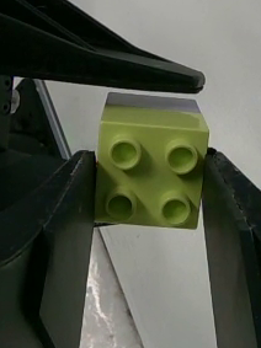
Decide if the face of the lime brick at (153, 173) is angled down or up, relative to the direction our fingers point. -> Up.
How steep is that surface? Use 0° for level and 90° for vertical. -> 46 degrees.
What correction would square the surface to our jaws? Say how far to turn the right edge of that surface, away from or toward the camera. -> Turn it toward the camera by 1 degree.
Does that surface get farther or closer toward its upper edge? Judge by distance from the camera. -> Closer.
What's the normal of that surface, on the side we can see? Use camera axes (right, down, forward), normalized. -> [-0.04, 0.33, -0.94]
